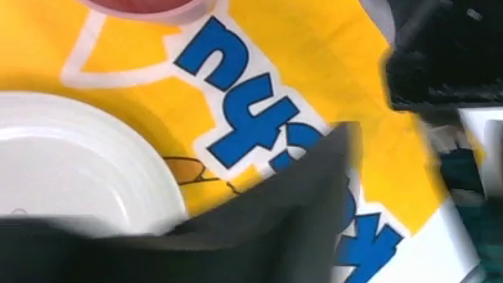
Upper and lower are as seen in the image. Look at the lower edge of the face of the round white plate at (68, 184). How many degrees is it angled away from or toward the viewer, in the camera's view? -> Away by 11°.
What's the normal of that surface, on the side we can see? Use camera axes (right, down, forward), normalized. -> x=0.00, y=0.11, z=-0.99
